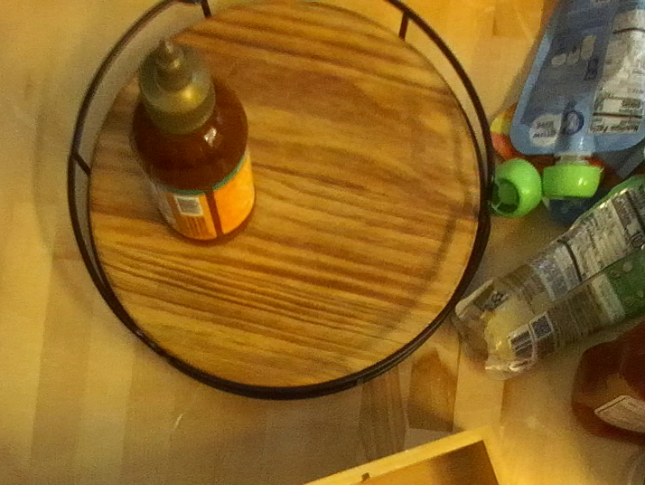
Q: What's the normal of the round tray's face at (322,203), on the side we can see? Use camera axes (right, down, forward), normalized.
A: x=0.01, y=-0.28, z=-0.96
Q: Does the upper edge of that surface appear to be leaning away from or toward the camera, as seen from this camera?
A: Away
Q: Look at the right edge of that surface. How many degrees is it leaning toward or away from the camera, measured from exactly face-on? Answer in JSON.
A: {"direction": "none", "degrees": 0}
